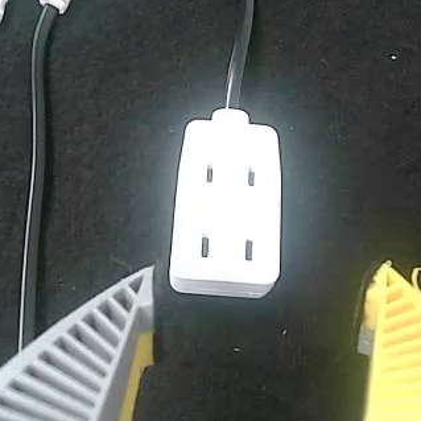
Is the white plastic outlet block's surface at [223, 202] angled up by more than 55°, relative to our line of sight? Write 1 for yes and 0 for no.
0

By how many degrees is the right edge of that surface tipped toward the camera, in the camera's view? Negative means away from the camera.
-4

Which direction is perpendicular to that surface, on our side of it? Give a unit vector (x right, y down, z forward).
(0.04, -0.52, -0.86)

